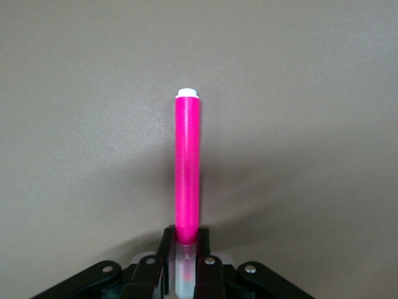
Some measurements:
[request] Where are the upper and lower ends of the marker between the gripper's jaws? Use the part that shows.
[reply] column 187, row 88 and column 186, row 298
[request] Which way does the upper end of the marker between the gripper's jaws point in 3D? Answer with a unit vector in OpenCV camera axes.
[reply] (0.01, -0.99, -0.13)
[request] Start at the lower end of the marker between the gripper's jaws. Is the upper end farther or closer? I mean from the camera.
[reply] Closer.
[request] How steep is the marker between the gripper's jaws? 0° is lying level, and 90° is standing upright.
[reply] 7°.
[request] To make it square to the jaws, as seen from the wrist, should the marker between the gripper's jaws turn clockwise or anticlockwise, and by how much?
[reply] Turn it 2° anticlockwise.
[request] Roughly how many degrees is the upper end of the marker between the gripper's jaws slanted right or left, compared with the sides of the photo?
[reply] 0°.
